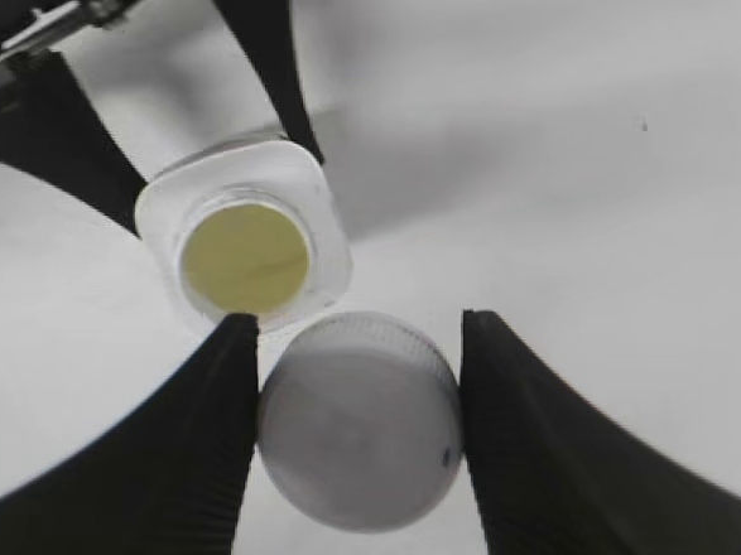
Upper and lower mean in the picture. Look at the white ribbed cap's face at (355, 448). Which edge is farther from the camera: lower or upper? lower
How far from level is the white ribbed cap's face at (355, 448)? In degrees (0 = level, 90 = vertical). 10°
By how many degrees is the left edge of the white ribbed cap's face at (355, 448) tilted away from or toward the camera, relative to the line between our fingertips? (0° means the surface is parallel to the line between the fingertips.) away by 9°
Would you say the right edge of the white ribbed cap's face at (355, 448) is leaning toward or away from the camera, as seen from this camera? toward
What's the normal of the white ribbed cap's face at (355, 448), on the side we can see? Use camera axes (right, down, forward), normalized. (-0.12, 0.27, -0.95)
